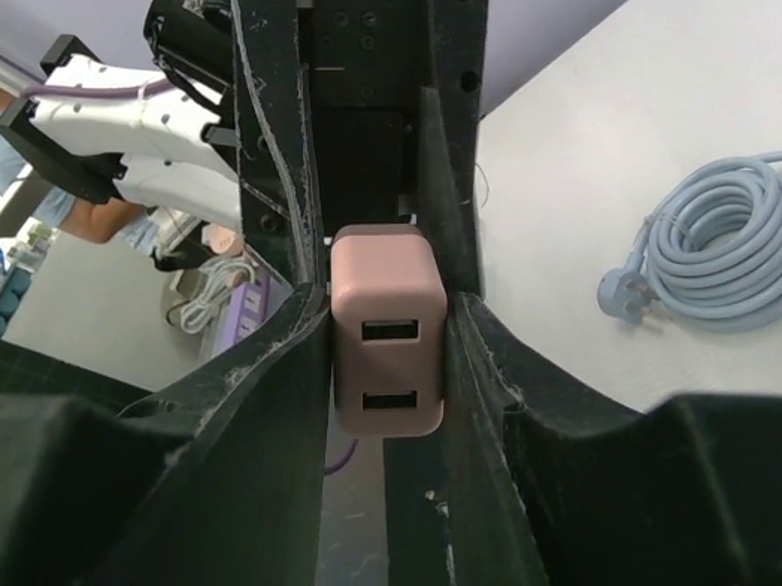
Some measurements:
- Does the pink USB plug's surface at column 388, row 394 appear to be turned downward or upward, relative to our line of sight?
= down
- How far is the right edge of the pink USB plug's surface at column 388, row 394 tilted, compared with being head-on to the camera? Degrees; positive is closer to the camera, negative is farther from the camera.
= -5
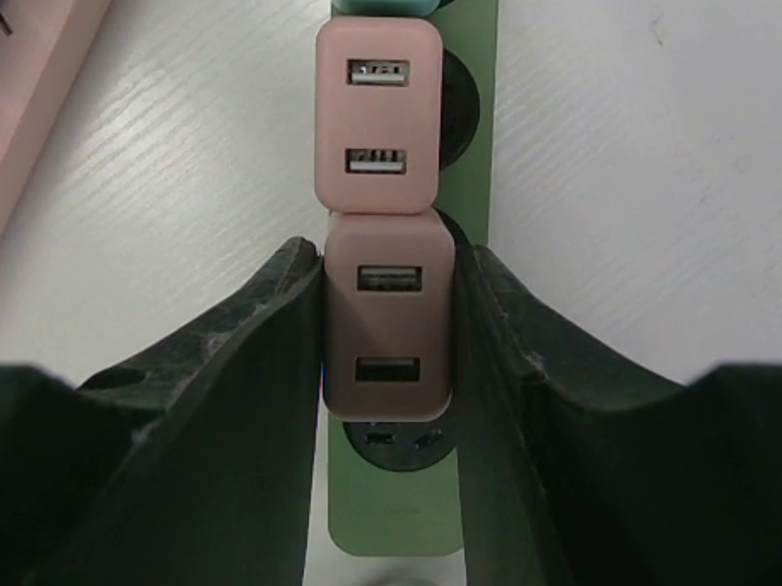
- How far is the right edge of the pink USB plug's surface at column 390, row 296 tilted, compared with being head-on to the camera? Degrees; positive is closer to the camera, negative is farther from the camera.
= -1
